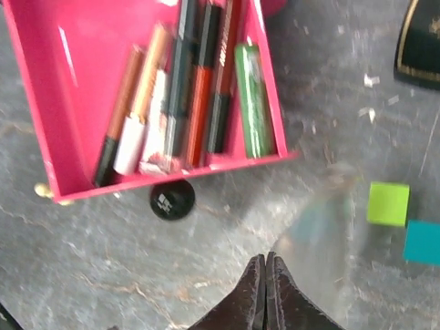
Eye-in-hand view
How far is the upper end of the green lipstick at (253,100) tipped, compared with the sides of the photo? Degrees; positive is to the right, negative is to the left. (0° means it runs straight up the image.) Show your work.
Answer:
Ends: upper (244,39); lower (260,157)
Result: -8
